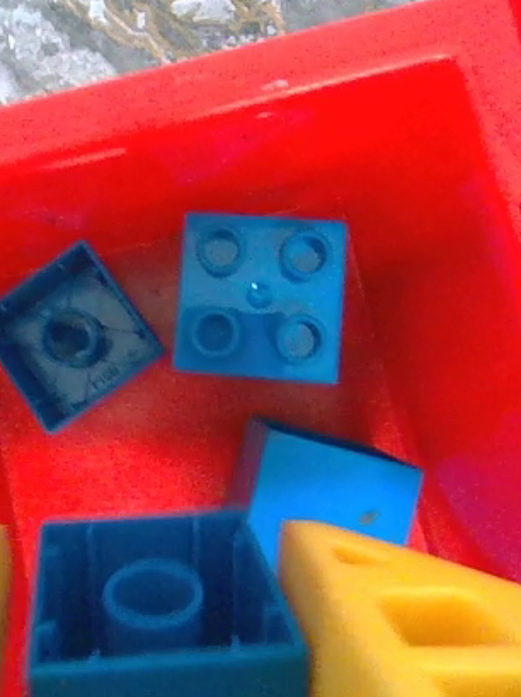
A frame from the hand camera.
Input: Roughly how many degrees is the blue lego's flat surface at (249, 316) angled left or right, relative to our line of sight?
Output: 3 deg right
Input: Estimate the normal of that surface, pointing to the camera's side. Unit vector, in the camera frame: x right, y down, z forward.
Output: x=0.08, y=0.00, z=-1.00
